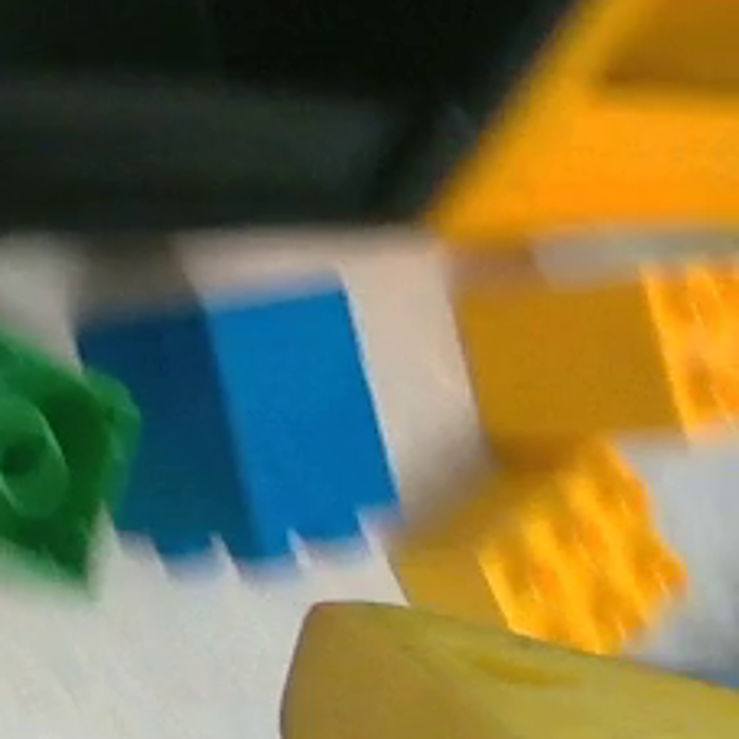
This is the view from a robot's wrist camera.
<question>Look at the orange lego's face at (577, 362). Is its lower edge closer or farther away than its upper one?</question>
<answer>farther away</answer>
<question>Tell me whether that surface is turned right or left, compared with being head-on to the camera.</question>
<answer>left</answer>
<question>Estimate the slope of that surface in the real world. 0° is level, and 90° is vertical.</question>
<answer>88°</answer>
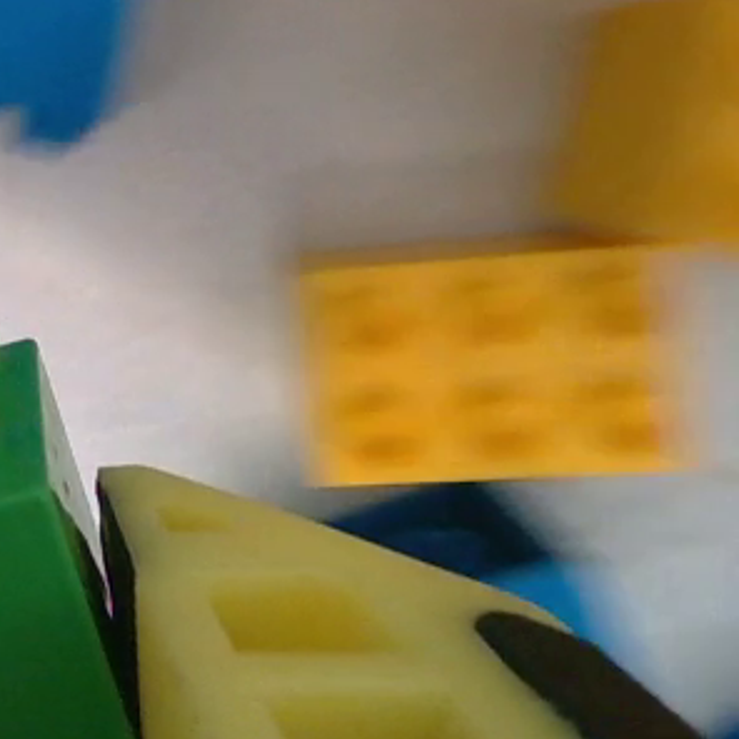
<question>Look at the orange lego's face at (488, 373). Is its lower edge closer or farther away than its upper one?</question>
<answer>farther away</answer>
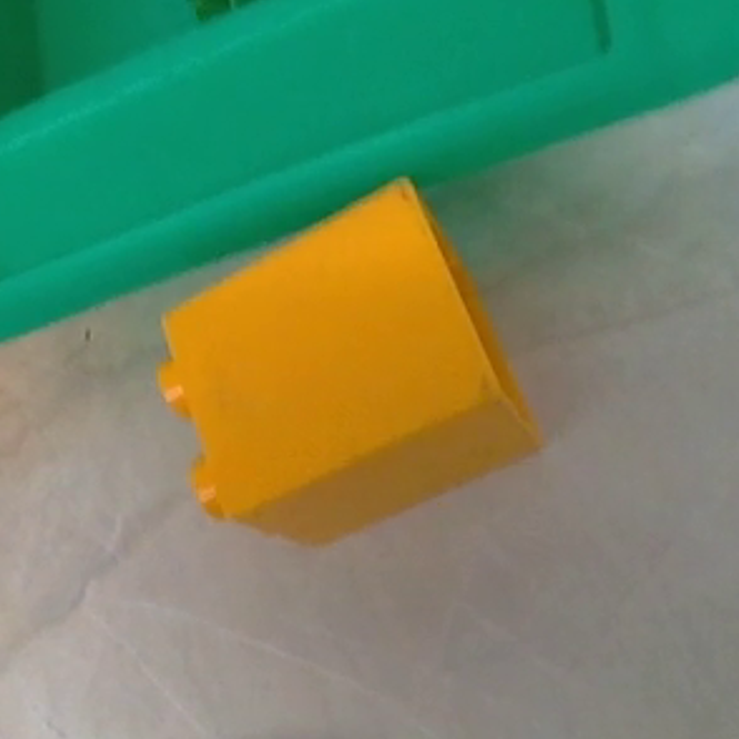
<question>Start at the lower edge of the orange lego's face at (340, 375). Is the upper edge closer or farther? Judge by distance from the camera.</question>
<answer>farther</answer>
